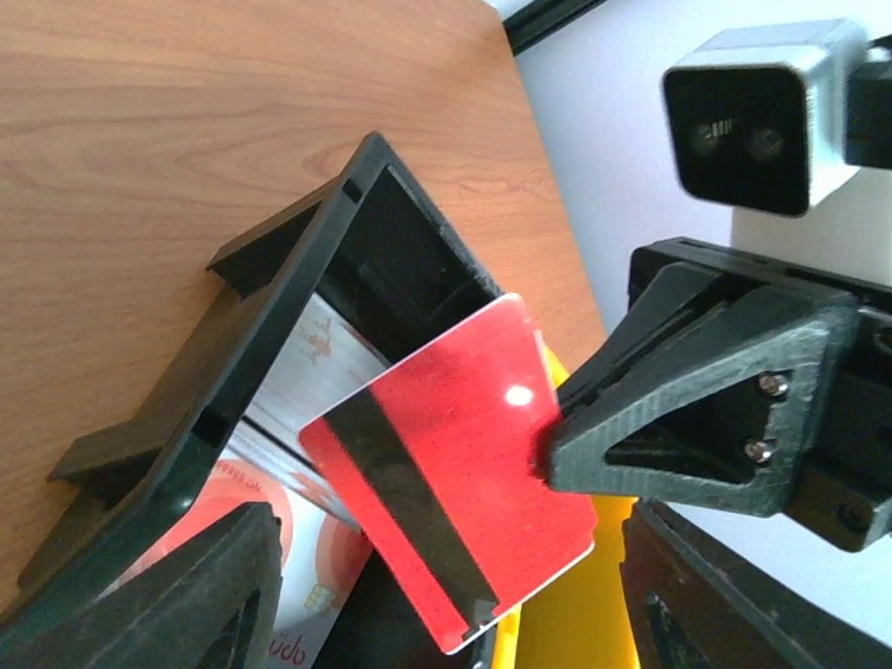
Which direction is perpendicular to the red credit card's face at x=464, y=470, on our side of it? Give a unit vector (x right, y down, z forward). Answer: x=0.38, y=0.34, z=-0.86
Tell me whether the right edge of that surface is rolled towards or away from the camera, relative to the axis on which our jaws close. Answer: away
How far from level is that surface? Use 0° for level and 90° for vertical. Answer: 46°
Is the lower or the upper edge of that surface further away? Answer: lower
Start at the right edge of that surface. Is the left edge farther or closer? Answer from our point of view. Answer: closer
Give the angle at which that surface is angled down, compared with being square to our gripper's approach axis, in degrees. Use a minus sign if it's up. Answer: -3
